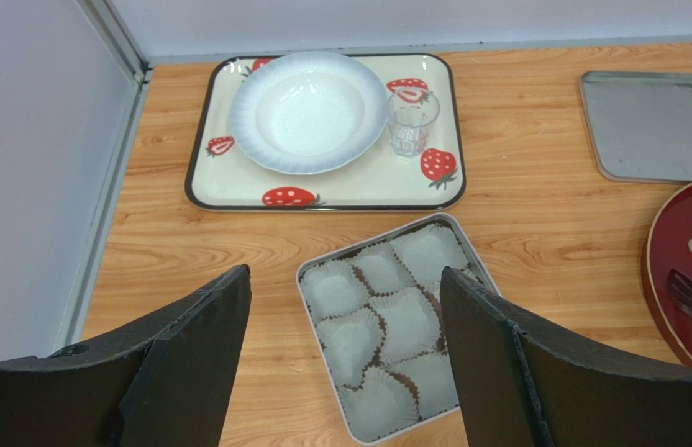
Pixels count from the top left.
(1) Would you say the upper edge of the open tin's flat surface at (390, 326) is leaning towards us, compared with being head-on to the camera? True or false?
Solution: false
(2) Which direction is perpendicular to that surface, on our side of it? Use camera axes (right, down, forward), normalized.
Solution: (-0.04, -0.45, -0.89)
